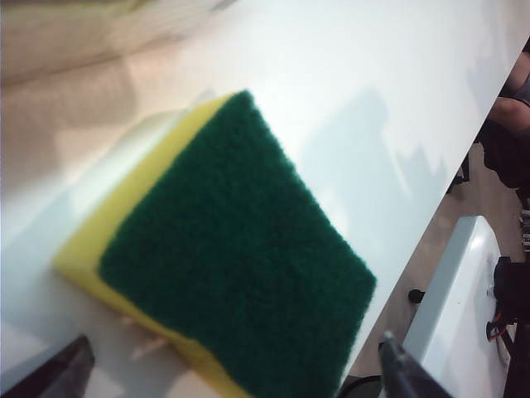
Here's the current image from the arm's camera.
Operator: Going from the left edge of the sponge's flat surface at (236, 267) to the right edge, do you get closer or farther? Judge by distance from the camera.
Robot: Farther.
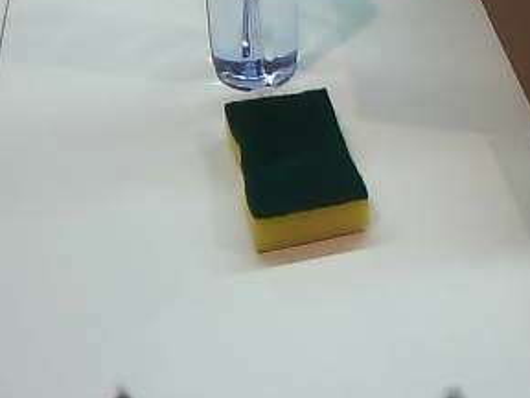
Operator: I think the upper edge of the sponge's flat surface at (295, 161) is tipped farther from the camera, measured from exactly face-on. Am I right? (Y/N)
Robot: Y
